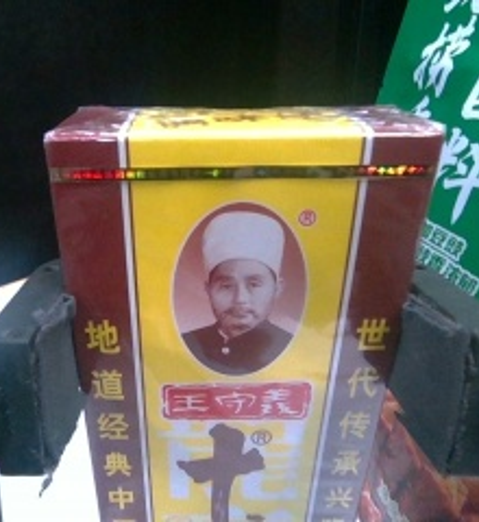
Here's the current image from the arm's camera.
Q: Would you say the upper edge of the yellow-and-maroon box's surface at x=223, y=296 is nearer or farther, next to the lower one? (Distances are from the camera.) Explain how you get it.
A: Normal (right, down, forward): [0.09, 0.39, -0.91]
Result: Nearer.
